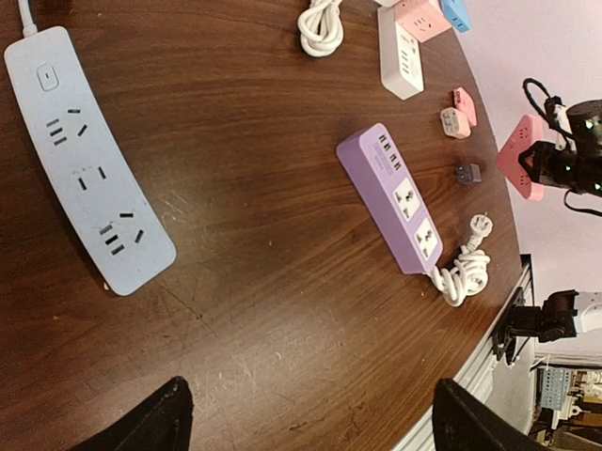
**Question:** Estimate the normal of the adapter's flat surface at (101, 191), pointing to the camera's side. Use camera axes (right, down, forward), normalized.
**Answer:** [0.58, -0.12, -0.80]

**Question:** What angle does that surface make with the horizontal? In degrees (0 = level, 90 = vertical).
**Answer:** 1°

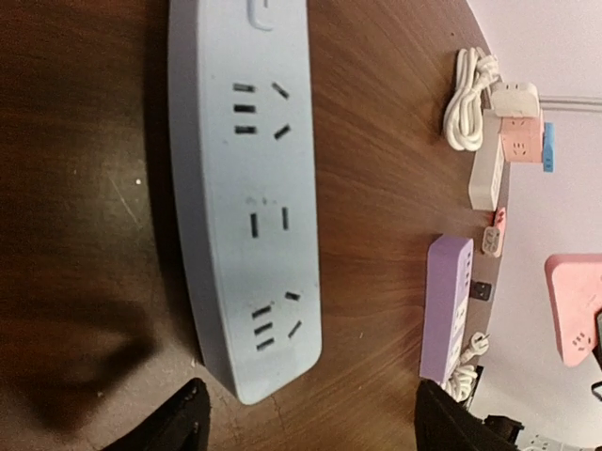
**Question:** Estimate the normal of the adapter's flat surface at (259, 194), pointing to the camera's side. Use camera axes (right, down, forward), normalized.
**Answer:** [0.71, 0.11, -0.70]

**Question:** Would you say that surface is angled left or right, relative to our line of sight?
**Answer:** right

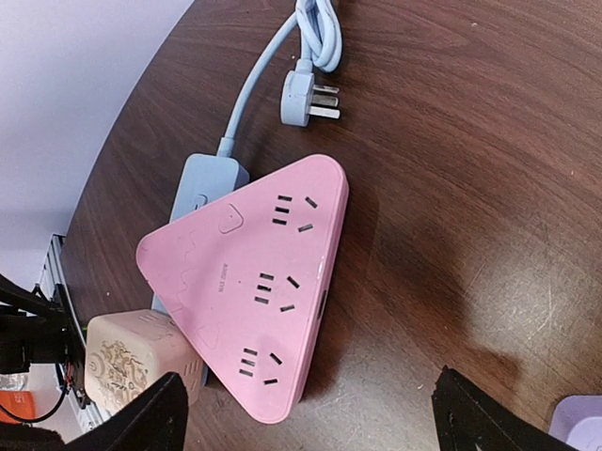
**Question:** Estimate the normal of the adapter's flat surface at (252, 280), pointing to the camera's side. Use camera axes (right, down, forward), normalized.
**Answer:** [-0.18, -0.14, -0.97]

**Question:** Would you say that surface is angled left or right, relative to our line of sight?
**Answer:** left

